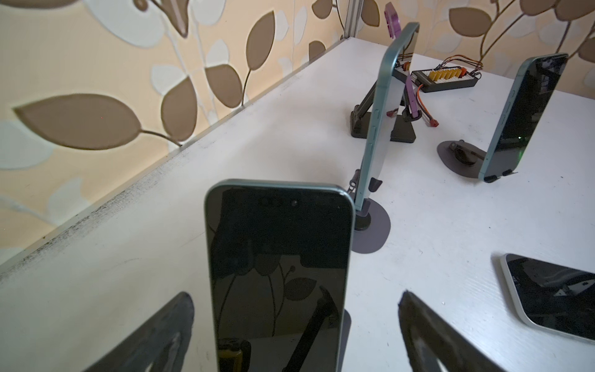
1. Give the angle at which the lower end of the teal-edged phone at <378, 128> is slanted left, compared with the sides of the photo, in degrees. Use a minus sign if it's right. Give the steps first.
Ends: lower <357, 210>; upper <406, 21>
Result: 14
